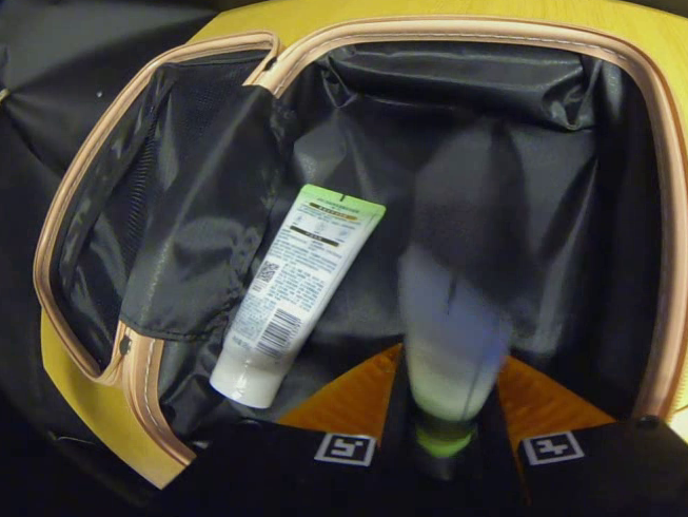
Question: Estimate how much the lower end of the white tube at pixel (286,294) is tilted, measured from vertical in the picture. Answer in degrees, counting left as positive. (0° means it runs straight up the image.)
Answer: 27

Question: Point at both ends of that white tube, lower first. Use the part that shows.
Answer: (236,403) and (347,187)

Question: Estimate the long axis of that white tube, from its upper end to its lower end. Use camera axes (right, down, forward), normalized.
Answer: [-0.41, 0.88, -0.24]

